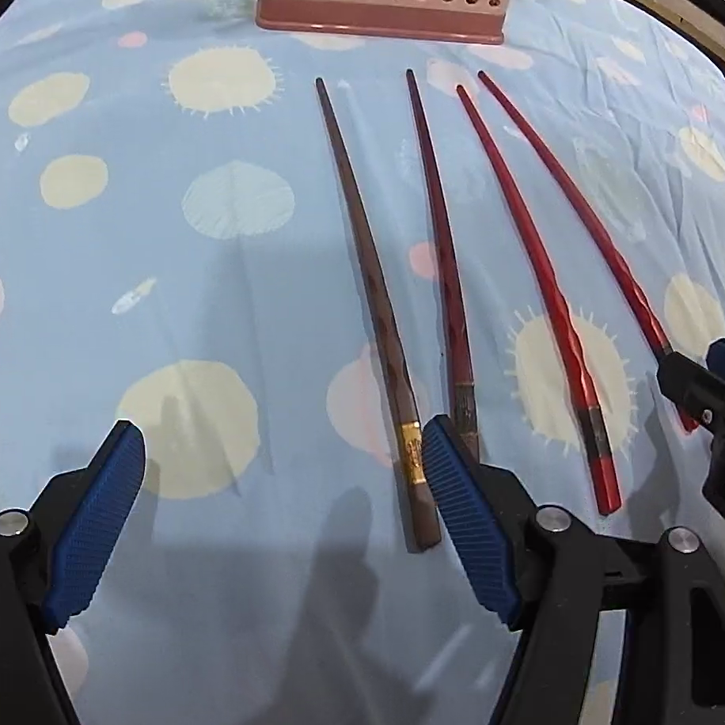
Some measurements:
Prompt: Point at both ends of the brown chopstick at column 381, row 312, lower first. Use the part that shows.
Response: column 428, row 549 and column 318, row 78

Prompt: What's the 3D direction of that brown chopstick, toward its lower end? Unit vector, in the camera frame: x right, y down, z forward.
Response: (0.17, 0.89, -0.42)

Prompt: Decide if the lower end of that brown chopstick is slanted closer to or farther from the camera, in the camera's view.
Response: closer to the camera

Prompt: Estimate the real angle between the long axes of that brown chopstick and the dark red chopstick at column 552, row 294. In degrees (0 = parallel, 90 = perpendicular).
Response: 4 degrees

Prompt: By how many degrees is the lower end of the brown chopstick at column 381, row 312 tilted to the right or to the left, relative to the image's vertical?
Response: 13 degrees to the right

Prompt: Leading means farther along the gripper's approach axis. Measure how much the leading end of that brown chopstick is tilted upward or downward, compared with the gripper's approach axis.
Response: 40 degrees upward

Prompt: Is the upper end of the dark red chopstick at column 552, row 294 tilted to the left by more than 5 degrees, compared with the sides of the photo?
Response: yes

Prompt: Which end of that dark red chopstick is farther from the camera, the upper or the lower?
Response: the upper end

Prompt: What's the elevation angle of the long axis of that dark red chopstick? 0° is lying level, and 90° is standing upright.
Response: 0 degrees

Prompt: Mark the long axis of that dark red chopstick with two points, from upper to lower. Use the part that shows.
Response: column 458, row 86 and column 610, row 514

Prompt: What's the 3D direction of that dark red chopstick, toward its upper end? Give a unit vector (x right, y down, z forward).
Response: (-0.11, -0.90, 0.42)

